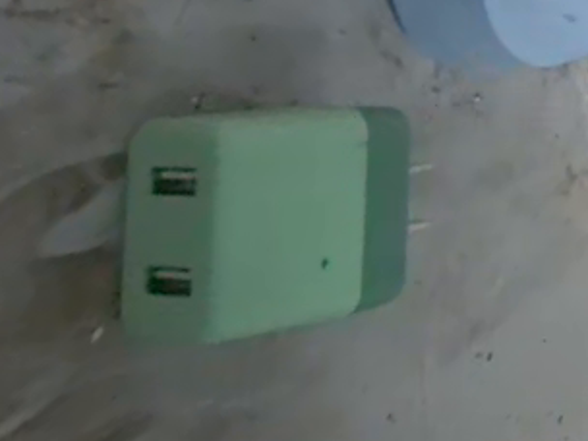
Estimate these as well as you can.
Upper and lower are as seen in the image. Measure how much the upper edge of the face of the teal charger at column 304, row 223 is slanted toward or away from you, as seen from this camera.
4 degrees toward
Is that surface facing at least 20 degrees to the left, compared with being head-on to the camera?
No
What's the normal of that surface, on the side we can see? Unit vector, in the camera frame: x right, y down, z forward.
x=0.63, y=0.05, z=-0.77
